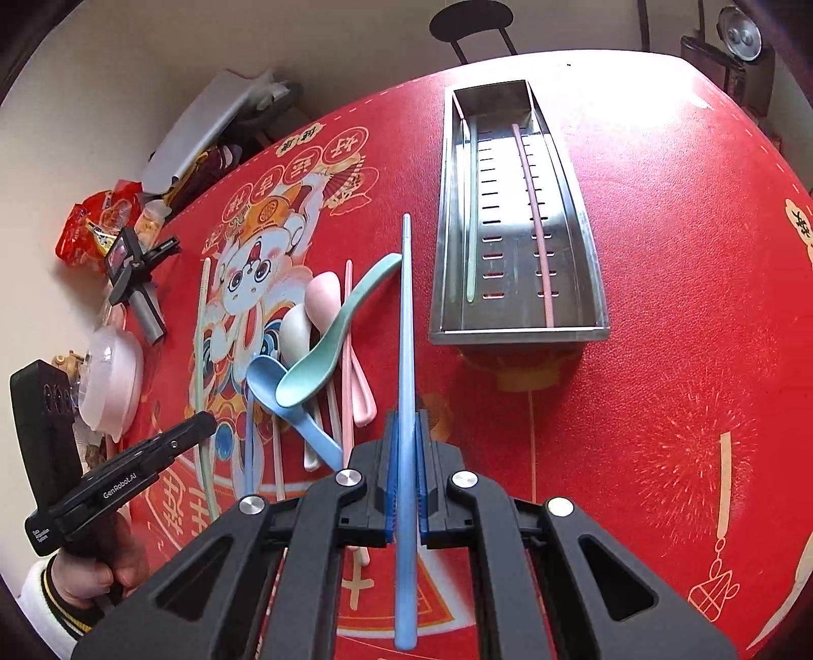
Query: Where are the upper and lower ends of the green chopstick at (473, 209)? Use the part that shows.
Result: (472, 116) and (469, 302)
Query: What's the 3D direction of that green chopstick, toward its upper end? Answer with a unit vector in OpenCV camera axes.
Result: (0.13, -0.94, 0.32)
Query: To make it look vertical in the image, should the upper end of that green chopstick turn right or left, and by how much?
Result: Turn it 1 degree left
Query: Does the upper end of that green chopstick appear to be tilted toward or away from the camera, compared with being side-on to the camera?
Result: Away
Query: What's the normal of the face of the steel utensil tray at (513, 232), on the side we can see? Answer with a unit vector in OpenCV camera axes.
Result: (-0.38, -0.34, -0.86)
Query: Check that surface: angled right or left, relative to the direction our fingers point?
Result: Left
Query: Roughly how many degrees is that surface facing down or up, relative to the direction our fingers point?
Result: 35 degrees up
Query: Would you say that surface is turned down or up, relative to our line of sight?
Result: Up
